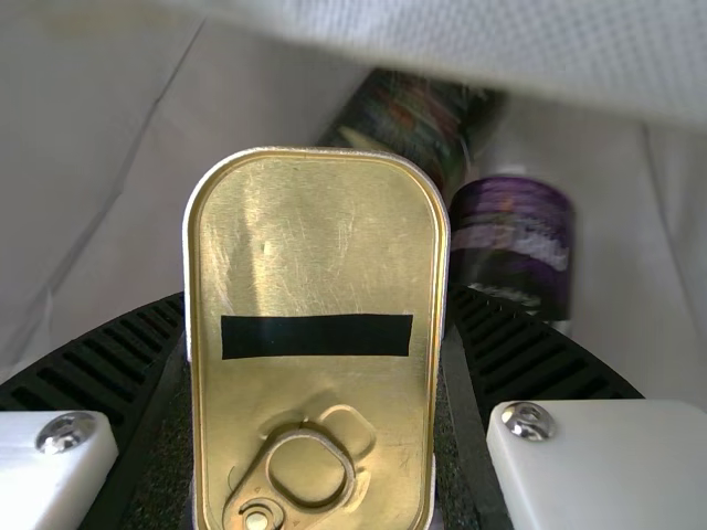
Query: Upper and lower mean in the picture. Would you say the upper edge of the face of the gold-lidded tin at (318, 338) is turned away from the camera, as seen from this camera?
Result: no
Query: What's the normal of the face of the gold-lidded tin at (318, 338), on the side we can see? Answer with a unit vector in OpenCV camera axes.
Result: (0.10, 0.08, -0.99)
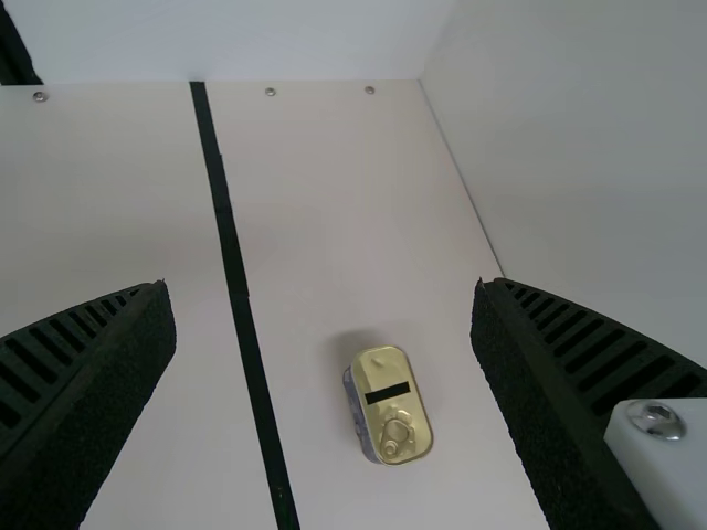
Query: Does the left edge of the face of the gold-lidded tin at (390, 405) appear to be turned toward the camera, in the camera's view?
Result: yes
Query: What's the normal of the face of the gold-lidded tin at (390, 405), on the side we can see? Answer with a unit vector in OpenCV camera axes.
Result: (0.22, -0.41, -0.88)
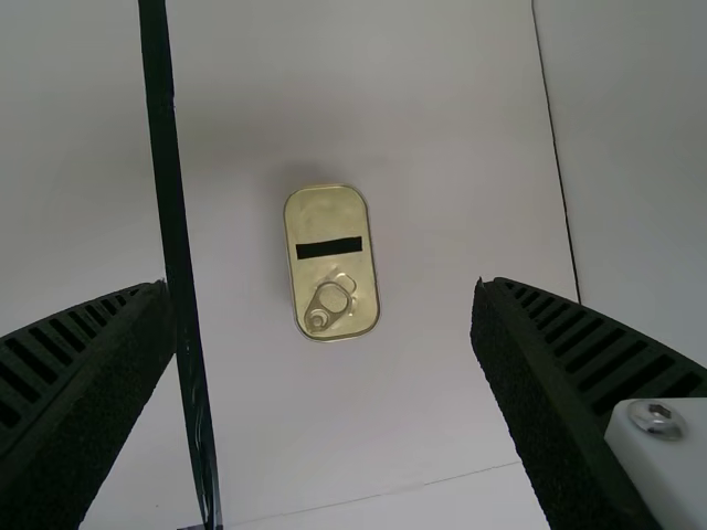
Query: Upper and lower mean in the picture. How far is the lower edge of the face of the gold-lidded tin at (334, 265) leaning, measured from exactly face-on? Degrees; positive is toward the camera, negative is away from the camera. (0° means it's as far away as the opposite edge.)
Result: 4
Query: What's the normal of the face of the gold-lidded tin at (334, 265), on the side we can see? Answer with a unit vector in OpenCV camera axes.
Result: (0.12, -0.07, -0.99)
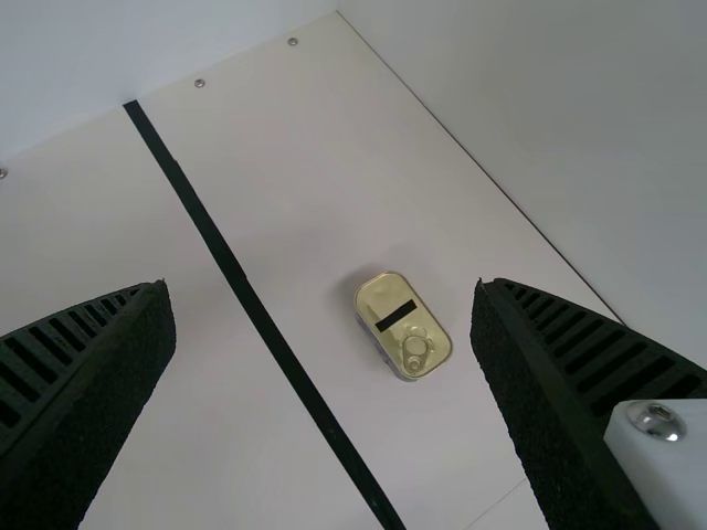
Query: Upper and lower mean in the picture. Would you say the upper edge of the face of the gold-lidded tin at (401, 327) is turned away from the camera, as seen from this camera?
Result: yes
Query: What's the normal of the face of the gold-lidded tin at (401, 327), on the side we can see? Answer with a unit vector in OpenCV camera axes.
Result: (0.00, -0.36, -0.93)
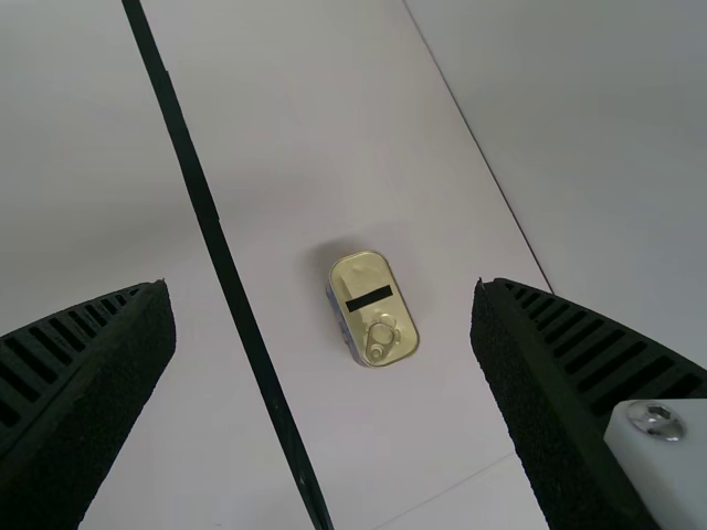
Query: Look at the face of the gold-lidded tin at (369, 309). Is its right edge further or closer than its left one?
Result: further
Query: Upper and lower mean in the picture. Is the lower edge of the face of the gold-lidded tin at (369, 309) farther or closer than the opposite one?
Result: closer
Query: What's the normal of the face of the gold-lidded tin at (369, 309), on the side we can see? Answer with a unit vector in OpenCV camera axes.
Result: (0.15, -0.26, -0.95)
